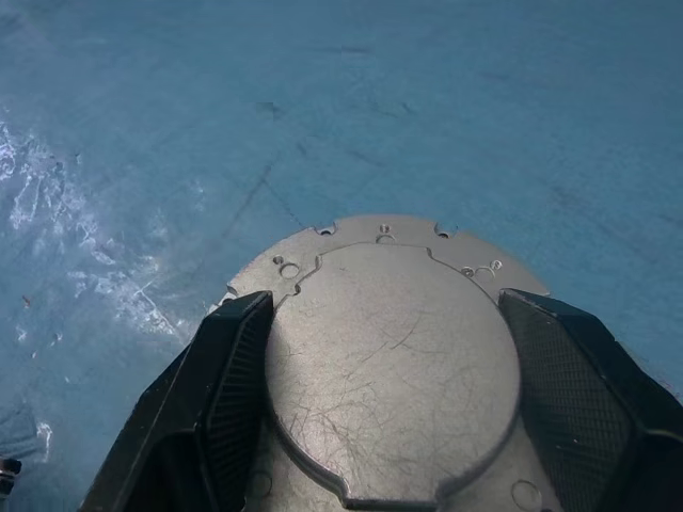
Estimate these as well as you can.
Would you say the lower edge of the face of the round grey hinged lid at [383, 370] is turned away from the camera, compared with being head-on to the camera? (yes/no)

No

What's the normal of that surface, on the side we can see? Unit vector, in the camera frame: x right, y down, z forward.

x=-0.04, y=-0.66, z=-0.75

